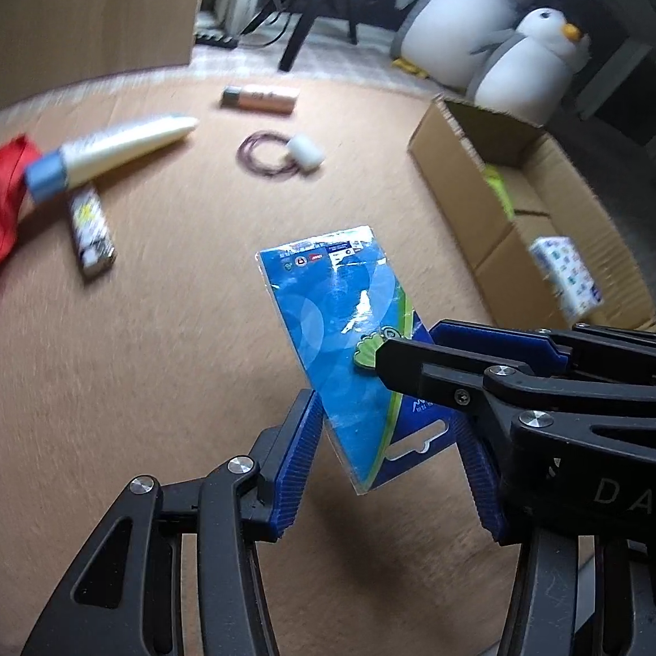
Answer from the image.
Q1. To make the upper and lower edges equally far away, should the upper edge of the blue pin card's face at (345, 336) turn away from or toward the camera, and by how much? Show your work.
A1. Normal (right, down, forward): x=0.11, y=-0.36, z=-0.93
Result: turn it toward the camera by 20°

